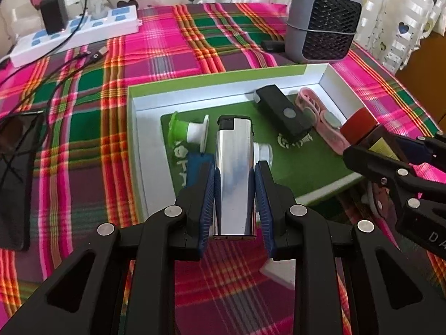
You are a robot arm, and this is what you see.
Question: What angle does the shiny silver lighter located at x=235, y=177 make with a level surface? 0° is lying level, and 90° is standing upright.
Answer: 8°

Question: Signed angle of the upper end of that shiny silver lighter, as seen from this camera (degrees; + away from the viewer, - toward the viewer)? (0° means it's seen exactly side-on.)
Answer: 19

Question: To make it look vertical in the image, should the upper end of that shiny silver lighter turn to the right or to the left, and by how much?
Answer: 0°

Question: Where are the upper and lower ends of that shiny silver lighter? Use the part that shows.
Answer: x=235, y=115 and x=235, y=239

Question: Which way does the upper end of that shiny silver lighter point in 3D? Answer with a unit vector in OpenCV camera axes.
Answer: [0.02, -0.94, 0.35]

